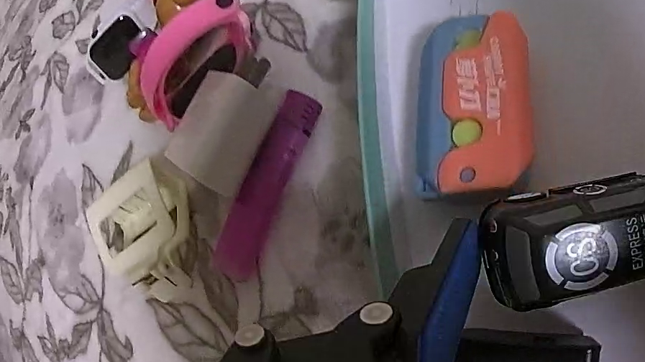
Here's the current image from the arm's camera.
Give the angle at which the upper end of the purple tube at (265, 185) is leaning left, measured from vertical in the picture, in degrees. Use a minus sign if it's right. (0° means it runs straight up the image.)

-23

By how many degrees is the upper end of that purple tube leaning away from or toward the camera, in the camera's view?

0 deg.

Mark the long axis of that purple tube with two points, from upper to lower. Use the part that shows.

(308, 95) and (231, 278)

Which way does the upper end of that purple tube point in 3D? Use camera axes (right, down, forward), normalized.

[0.43, -0.90, 0.07]

